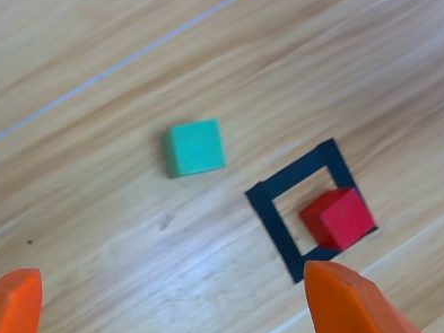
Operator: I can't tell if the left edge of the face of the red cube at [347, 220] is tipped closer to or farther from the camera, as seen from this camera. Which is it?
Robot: Closer.
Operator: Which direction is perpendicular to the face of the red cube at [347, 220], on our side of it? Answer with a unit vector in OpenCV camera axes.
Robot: [0.31, -0.09, -0.94]
